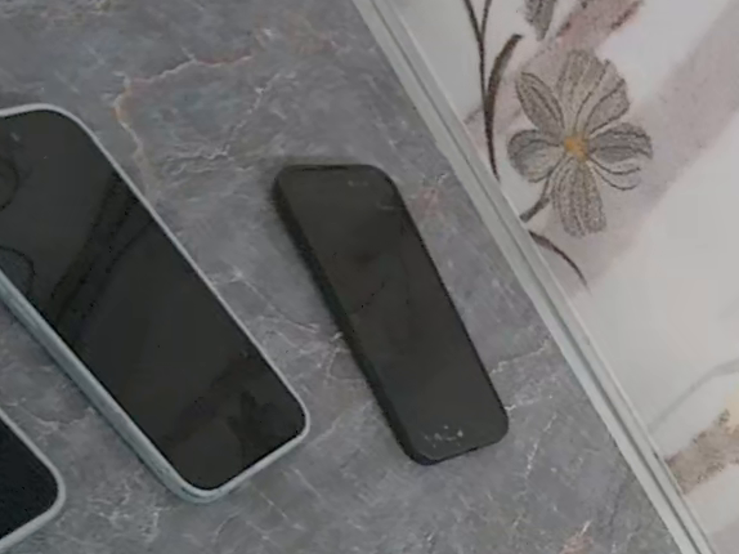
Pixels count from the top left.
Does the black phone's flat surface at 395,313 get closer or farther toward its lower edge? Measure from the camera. closer
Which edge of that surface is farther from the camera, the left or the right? right
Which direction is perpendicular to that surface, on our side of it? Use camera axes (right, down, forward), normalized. [0.50, -0.51, -0.70]
